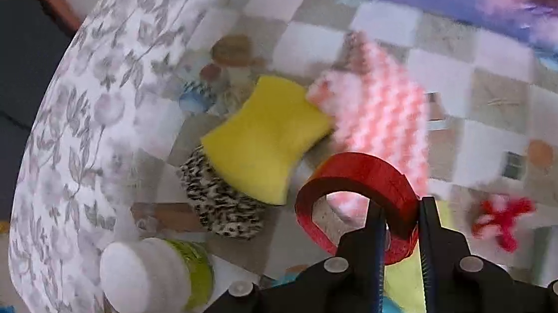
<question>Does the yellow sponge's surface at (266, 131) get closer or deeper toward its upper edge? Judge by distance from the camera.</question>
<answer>Deeper.</answer>
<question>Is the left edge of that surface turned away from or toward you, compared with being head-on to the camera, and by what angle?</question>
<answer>2° away from me.</answer>
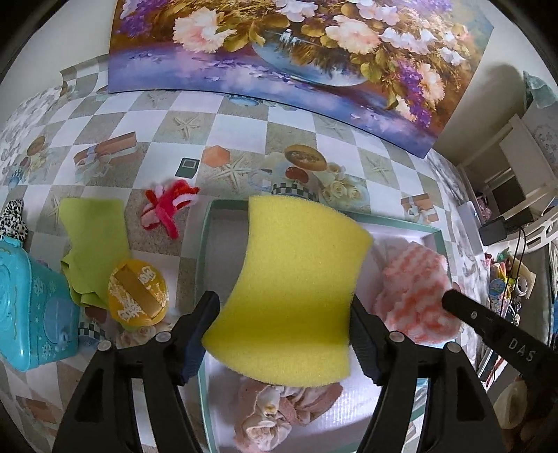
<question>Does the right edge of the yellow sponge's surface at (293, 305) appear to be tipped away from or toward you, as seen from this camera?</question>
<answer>Away from me.</answer>
